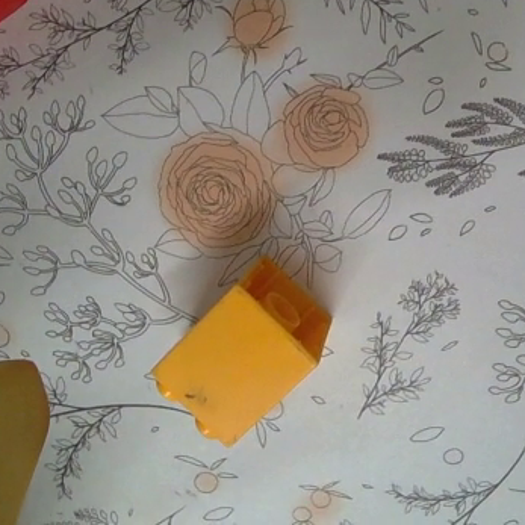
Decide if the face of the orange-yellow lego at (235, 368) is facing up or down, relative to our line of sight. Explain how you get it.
Normal (right, down, forward): (-0.23, 0.28, -0.93)
Result: Down.
